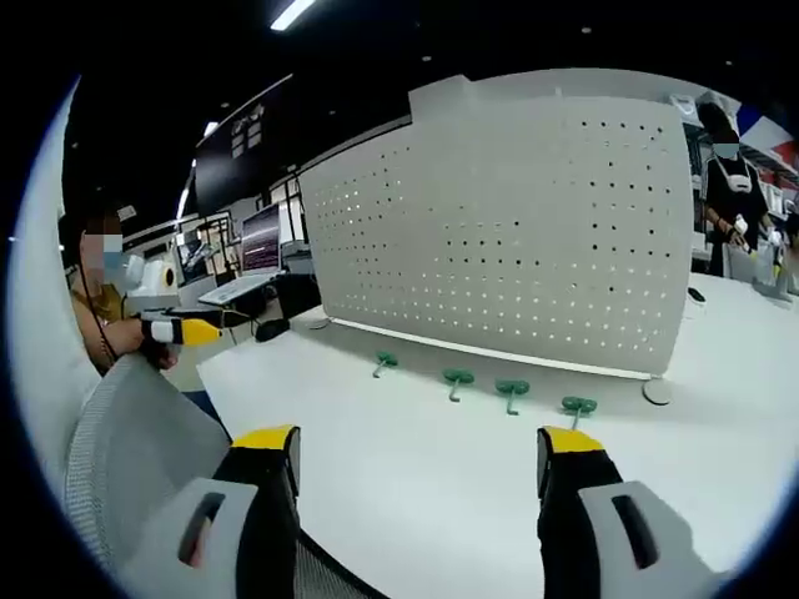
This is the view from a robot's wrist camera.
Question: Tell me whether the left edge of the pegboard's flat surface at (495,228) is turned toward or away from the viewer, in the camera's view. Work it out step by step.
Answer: Normal (right, down, forward): x=-0.61, y=0.33, z=-0.72
Result: Away

